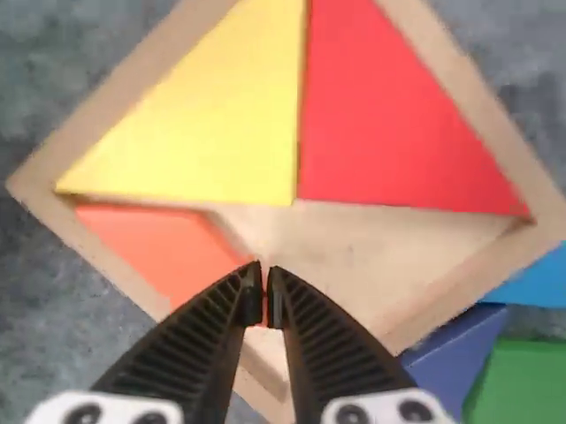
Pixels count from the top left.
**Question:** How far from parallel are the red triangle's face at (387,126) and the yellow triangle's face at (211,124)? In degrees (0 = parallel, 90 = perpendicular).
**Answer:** 3 degrees

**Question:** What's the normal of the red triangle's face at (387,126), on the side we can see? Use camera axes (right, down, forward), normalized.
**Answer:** [0.03, 0.30, -0.95]

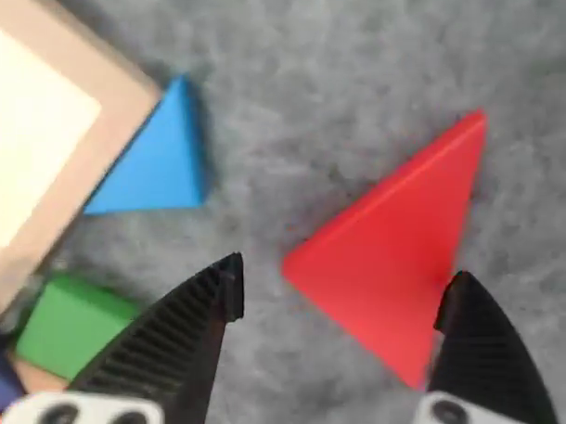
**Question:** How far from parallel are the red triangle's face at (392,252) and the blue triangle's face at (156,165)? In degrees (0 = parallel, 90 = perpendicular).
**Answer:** 3 degrees

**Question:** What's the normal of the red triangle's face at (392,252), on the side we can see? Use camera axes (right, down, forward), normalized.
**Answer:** [0.04, 0.45, -0.89]

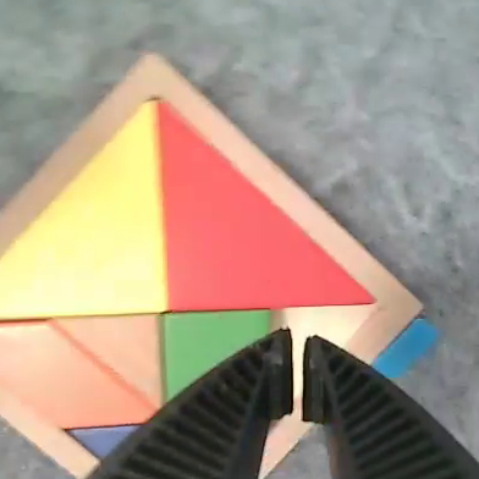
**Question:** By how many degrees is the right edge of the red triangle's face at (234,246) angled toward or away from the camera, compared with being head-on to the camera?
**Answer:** toward the camera by 3 degrees

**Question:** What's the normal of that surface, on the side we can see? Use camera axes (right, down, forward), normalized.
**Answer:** [-0.05, 0.02, -1.00]

